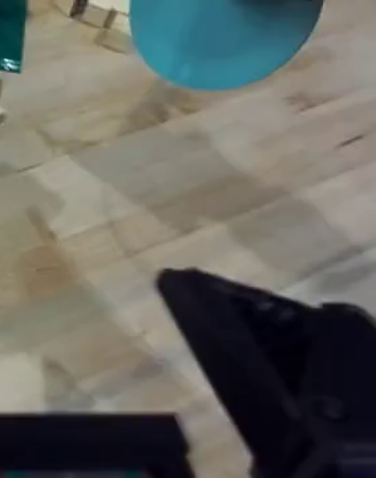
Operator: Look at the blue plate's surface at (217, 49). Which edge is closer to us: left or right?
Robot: The right edge
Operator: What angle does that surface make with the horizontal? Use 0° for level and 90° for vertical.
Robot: 72 deg
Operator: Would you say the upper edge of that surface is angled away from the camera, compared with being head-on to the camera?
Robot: No
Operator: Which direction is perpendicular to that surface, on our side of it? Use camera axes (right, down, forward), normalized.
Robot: (-0.21, 0.55, -0.81)
